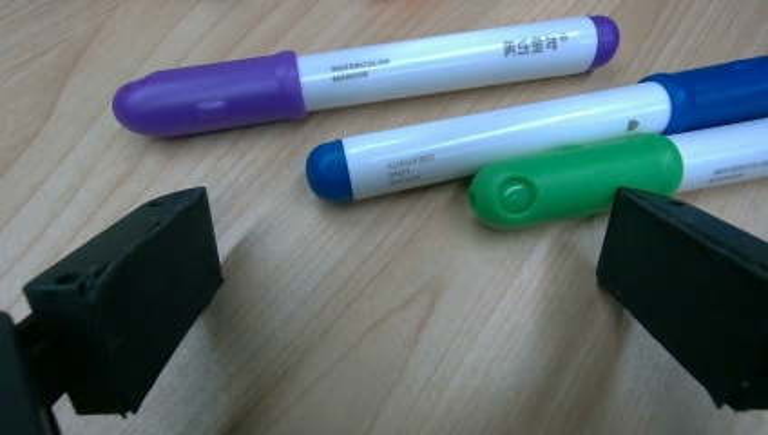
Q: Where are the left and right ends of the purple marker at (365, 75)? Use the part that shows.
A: (114, 114) and (618, 38)
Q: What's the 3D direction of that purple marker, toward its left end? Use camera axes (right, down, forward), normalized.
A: [-0.98, 0.18, -0.08]
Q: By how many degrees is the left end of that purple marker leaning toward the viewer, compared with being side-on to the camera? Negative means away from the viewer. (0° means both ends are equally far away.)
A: 7
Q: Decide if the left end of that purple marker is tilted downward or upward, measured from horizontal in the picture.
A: down
